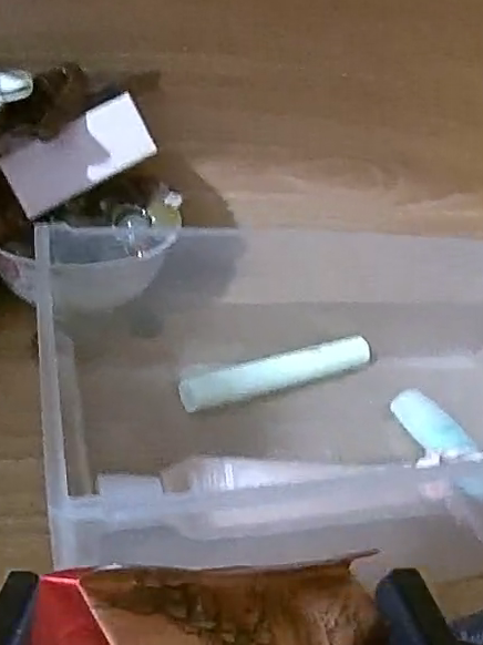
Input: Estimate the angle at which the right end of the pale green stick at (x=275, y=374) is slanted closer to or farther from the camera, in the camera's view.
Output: farther by 31 degrees
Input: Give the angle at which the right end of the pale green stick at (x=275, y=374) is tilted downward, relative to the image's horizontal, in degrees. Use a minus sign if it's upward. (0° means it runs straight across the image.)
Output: -14
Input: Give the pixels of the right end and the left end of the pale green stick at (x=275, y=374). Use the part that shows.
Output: (x=371, y=351) and (x=179, y=398)
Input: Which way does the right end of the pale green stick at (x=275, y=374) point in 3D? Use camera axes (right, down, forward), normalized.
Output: x=0.86, y=-0.17, z=0.48
